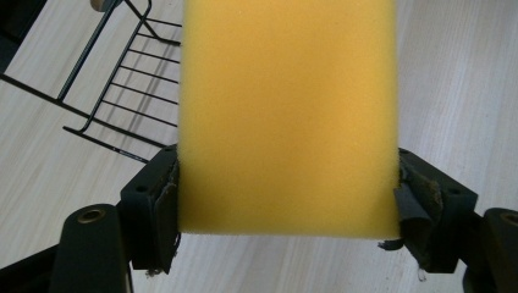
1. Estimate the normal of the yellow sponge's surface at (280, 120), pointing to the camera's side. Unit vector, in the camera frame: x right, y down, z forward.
x=-0.04, y=-0.05, z=-1.00
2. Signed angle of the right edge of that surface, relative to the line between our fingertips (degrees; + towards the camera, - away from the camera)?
2
